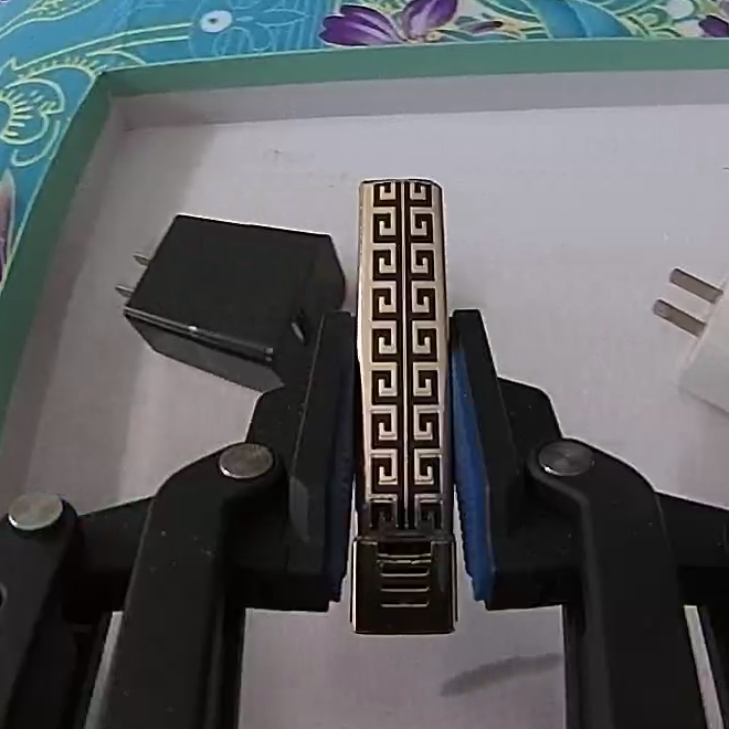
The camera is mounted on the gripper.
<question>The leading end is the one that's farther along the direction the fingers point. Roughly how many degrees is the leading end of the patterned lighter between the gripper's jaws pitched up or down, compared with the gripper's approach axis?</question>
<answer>48° up</answer>
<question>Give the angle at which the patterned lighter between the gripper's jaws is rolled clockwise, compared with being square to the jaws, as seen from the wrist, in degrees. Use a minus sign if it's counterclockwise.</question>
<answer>-2</answer>
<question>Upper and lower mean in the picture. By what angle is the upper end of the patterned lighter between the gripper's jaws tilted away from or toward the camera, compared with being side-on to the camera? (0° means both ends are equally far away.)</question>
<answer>7° away</answer>
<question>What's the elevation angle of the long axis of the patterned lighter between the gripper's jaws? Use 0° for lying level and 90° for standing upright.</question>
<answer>12°</answer>
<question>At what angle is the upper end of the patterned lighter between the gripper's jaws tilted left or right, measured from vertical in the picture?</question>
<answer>2° left</answer>
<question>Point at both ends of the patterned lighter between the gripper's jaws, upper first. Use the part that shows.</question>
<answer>(x=396, y=180) and (x=411, y=634)</answer>
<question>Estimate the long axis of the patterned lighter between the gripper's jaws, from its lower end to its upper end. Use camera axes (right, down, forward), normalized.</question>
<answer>x=-0.02, y=-0.98, z=0.17</answer>
